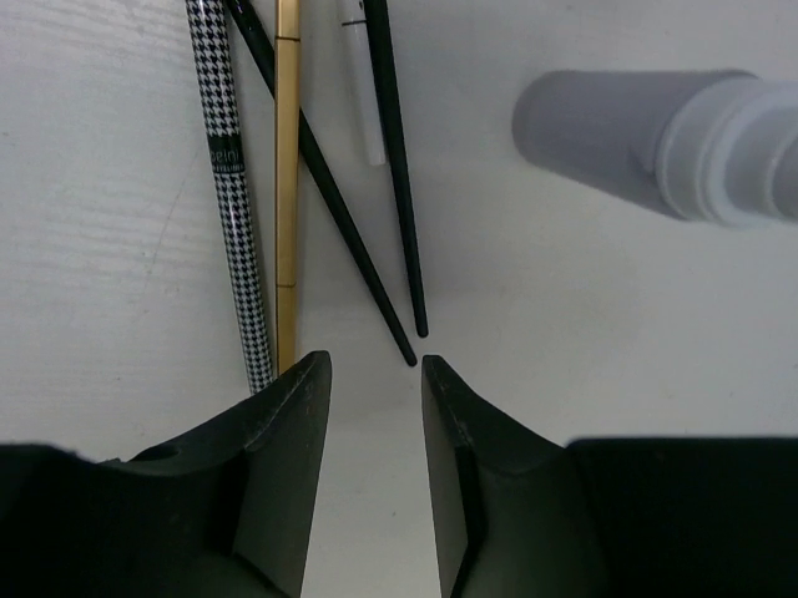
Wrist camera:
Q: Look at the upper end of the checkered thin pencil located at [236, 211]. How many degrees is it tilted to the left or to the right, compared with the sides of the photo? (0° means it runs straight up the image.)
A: 9 degrees left
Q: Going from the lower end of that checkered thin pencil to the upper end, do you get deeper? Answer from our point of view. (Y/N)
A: N
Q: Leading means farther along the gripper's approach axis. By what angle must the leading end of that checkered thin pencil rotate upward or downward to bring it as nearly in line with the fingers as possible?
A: turn it 67 degrees down
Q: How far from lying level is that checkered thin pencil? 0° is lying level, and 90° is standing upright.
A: 1 degree
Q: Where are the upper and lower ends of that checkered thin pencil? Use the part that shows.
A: [205, 0] and [263, 391]
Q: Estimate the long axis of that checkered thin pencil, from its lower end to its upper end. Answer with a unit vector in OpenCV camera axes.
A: (0.01, -0.89, -0.45)
